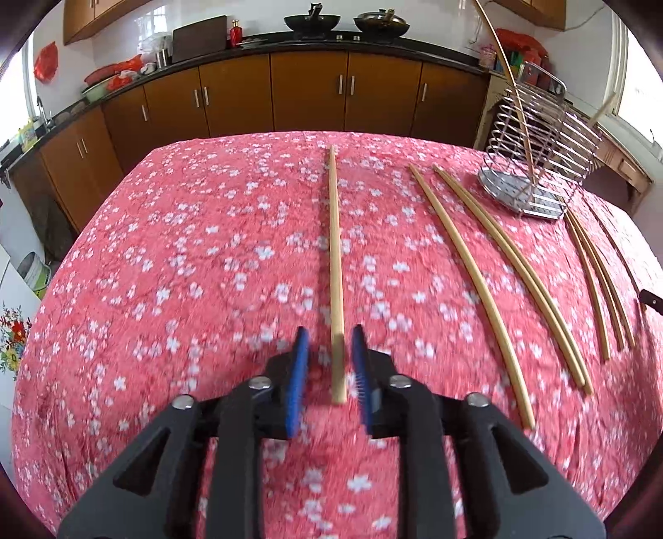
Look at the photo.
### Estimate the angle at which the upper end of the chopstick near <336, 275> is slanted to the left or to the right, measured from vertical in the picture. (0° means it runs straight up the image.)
2° left.

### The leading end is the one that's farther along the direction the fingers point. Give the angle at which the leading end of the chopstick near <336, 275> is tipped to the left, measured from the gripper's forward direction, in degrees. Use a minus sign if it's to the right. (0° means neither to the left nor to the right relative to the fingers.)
0

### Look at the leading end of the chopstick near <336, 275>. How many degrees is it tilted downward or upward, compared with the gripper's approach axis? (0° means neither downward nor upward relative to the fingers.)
36° up.

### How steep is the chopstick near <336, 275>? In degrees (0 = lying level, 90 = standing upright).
0°.

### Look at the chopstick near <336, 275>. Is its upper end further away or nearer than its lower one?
Further away.

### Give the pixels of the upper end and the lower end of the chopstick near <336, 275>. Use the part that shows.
<332, 145> and <339, 404>

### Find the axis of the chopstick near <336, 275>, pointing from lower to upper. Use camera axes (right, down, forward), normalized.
(-0.01, -0.78, 0.62)

